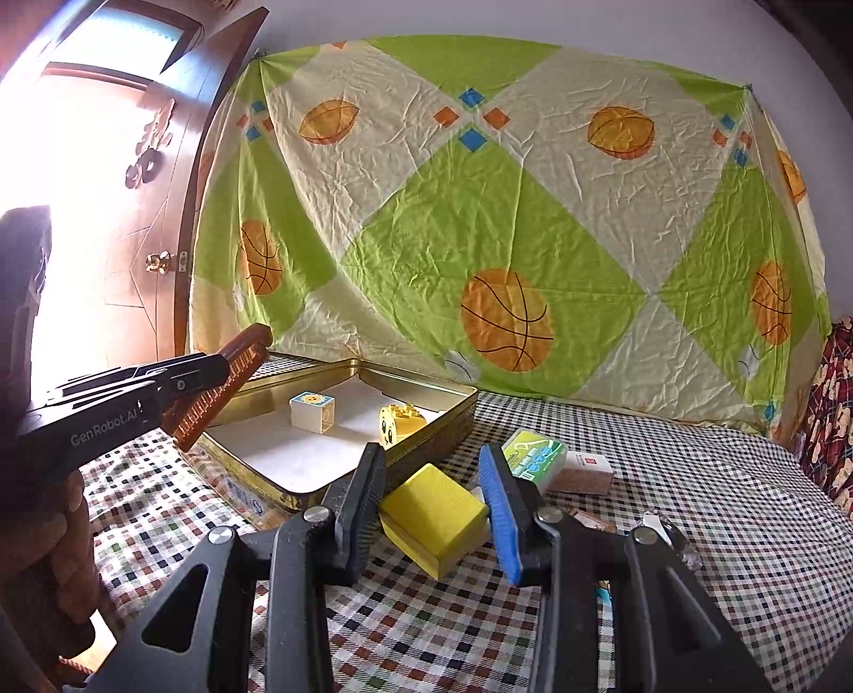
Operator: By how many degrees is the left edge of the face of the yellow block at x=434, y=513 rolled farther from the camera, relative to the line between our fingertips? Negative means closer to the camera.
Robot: 1
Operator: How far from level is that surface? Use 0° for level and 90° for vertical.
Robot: 30 degrees
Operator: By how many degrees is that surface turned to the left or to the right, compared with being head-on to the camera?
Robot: 0 degrees
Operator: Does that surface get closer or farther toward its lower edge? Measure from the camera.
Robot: Closer
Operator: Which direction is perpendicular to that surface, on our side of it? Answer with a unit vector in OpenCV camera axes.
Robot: (-0.02, -0.77, -0.64)
